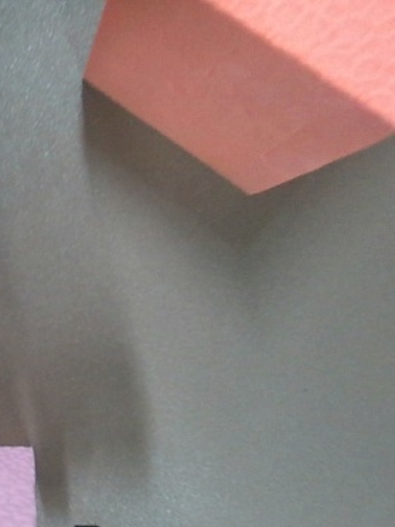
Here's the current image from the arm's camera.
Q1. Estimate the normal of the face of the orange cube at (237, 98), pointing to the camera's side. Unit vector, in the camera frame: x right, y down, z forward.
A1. (-0.57, 0.79, -0.23)

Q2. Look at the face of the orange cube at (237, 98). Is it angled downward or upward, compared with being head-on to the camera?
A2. Downward

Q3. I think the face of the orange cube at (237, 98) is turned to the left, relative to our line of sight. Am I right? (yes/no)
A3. Yes

